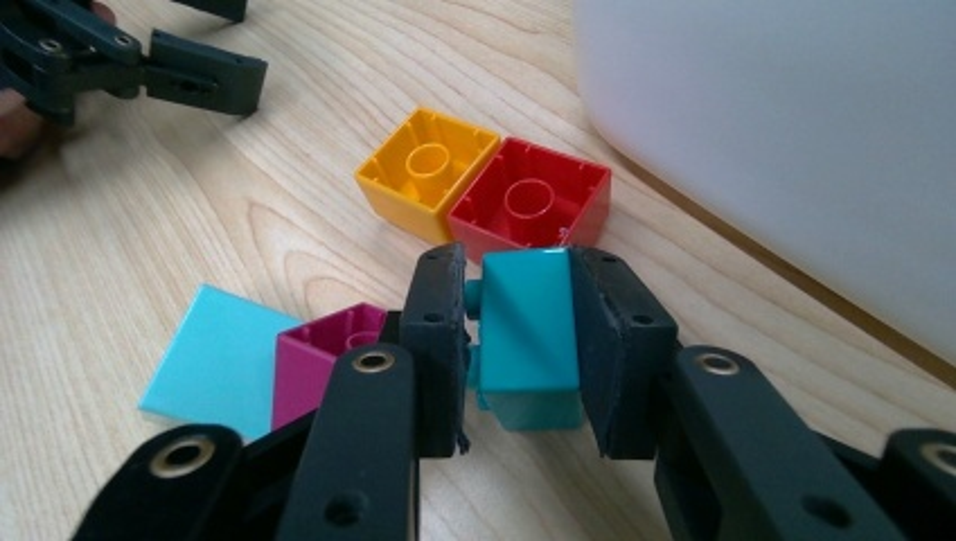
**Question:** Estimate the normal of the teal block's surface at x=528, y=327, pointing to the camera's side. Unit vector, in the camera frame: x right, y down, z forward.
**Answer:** (-0.07, -0.48, -0.87)

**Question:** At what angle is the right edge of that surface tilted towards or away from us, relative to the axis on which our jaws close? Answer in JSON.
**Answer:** {"direction": "towards", "degrees": 4}

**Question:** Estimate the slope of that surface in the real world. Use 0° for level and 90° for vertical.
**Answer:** 8 degrees

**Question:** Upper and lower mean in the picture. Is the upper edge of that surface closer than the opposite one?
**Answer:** no

